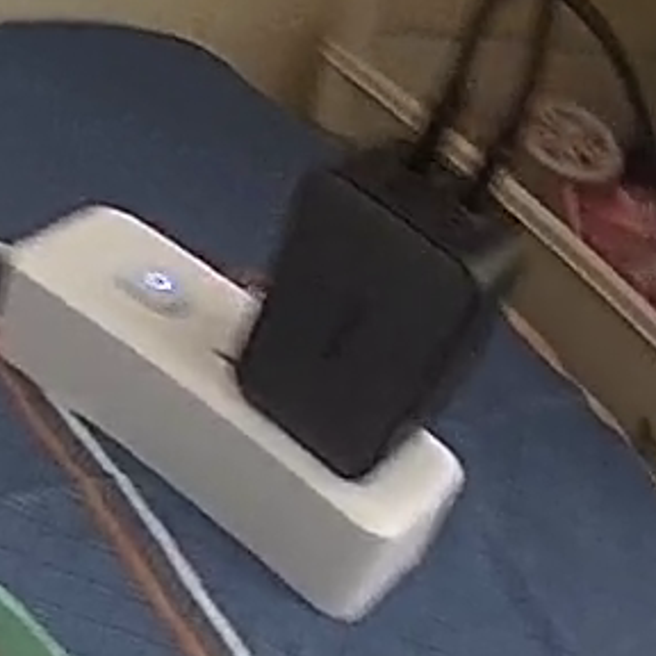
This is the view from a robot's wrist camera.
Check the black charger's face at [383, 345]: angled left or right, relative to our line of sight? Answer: left
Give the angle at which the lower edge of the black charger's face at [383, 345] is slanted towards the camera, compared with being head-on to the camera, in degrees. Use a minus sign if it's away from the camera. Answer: -24
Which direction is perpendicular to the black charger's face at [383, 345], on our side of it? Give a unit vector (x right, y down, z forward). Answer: x=-0.39, y=0.37, z=-0.84
